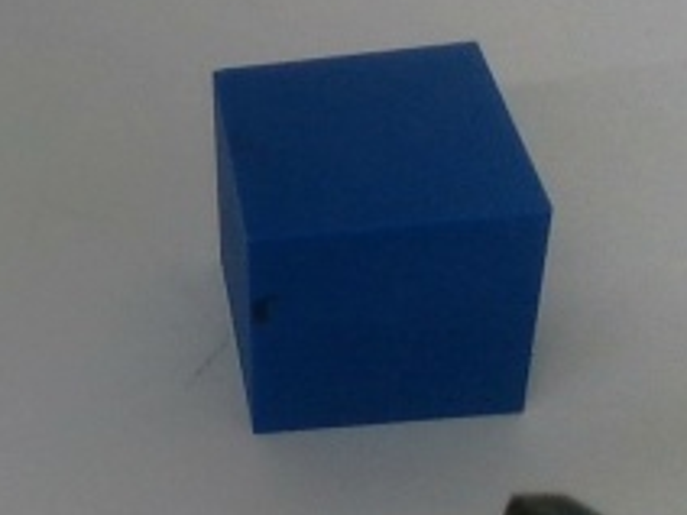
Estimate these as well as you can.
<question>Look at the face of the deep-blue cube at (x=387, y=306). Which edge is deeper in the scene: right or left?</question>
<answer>right</answer>
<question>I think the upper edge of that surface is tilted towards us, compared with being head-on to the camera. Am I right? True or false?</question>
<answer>true</answer>
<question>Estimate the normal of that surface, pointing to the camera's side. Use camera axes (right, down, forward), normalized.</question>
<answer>(0.16, 0.68, -0.71)</answer>
